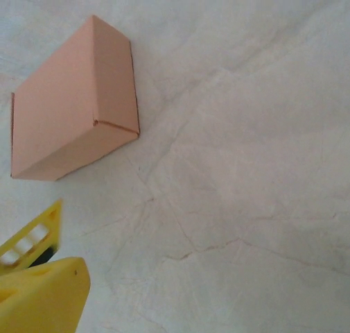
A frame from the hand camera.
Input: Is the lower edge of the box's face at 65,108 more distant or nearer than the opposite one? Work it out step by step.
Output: Normal (right, down, forward): x=-0.66, y=-0.13, z=-0.74
Result: Nearer.
